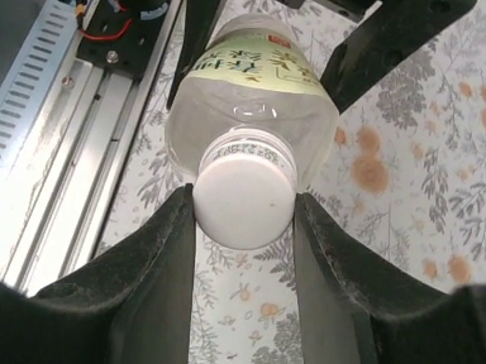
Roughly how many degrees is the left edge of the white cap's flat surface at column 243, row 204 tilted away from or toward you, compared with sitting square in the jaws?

away by 2°

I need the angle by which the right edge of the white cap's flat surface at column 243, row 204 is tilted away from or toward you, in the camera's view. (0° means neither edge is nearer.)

toward by 3°

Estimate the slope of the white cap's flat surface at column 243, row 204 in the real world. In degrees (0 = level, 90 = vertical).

46°

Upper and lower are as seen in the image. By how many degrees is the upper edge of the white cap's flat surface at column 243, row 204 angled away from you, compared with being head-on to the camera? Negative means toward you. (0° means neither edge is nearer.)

-24

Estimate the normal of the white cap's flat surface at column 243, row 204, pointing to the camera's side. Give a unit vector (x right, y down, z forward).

(-0.05, 0.36, -0.93)

